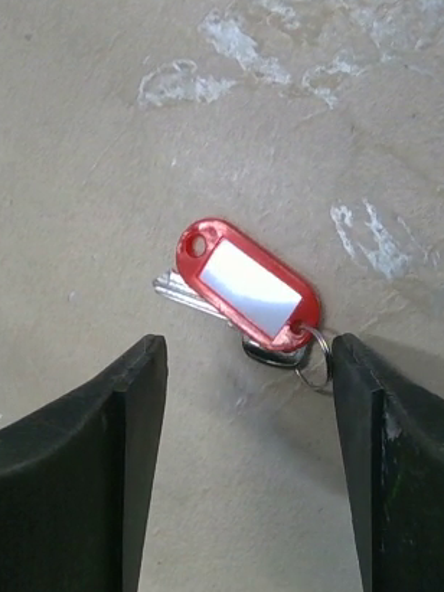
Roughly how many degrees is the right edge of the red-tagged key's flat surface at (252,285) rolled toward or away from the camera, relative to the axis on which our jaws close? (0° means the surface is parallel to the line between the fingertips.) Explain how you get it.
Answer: Normal (right, down, forward): [-0.45, 0.06, -0.89]
Line between the fingertips: [1.00, 0.00, -0.06]
Result: 24° toward
